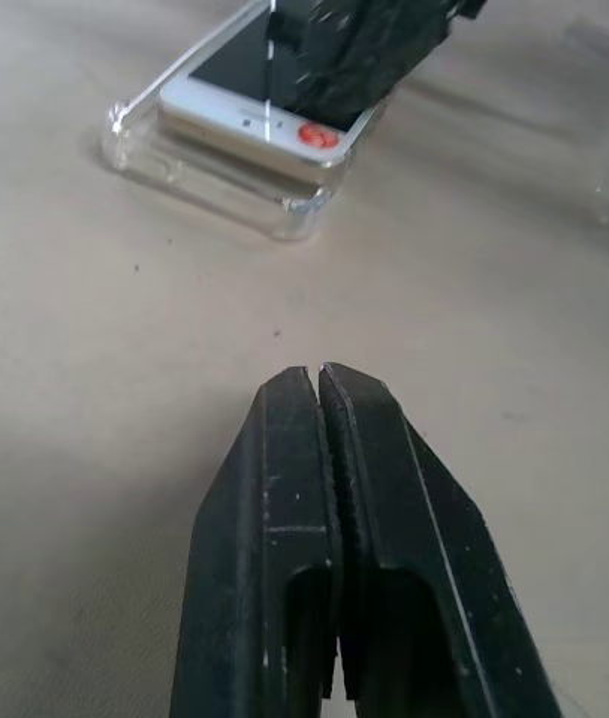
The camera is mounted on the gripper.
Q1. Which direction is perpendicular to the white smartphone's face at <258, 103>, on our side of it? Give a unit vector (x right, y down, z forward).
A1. [0.23, -0.58, -0.78]

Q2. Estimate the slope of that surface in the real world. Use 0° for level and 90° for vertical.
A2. 3 degrees

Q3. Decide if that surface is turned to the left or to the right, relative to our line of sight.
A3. right

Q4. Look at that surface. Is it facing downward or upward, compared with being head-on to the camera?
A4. up

